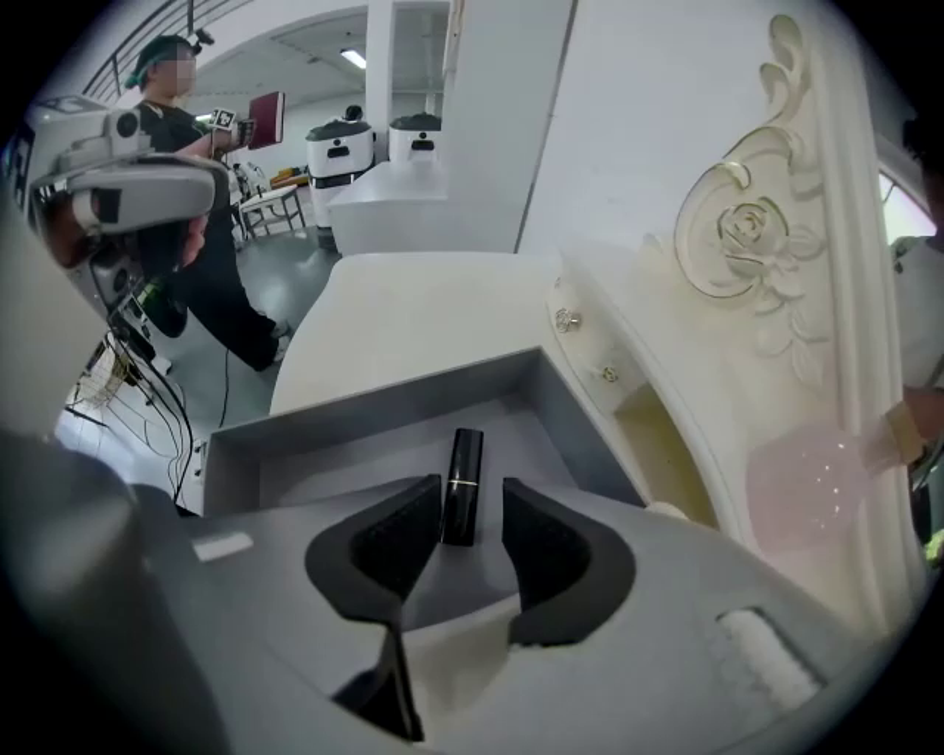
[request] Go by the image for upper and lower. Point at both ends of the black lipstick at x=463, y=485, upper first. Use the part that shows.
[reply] x=467, y=428 and x=458, y=546
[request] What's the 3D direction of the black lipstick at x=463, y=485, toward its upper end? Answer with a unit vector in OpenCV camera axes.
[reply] (0.07, -0.88, 0.47)
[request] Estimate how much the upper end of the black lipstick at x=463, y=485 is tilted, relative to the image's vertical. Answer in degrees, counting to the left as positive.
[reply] -4
